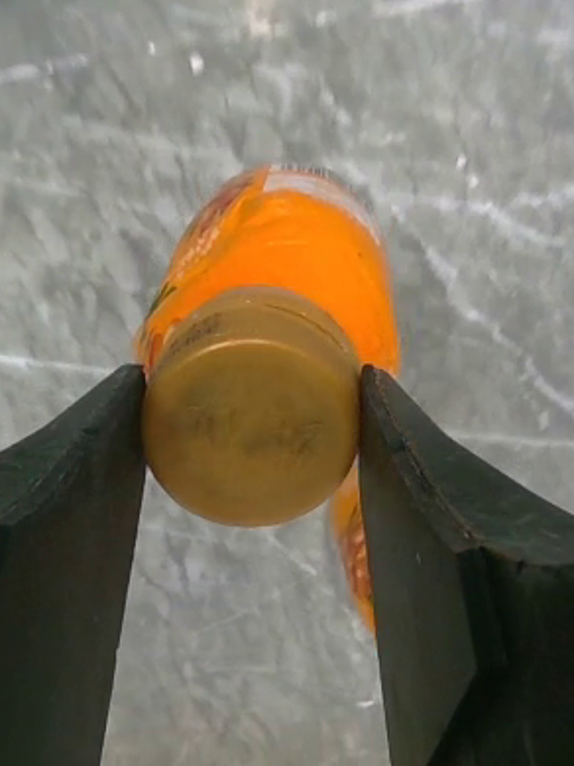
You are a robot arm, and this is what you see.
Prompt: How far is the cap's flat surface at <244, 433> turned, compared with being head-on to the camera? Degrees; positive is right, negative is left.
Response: 1

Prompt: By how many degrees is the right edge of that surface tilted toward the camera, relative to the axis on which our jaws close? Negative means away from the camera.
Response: -4

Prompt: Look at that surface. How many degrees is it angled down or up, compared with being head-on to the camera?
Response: 28° down

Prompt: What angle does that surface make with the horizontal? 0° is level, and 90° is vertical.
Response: 5°

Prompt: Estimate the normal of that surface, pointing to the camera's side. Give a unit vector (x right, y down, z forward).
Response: (0.07, 0.42, -0.91)

